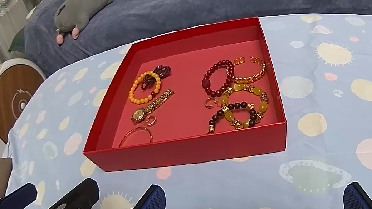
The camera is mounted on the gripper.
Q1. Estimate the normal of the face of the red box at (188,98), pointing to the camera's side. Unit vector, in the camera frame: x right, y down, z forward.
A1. (-0.33, -0.67, -0.66)

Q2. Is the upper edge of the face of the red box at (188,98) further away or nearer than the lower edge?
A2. further away

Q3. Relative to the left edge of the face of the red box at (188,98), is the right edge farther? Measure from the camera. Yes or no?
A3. no

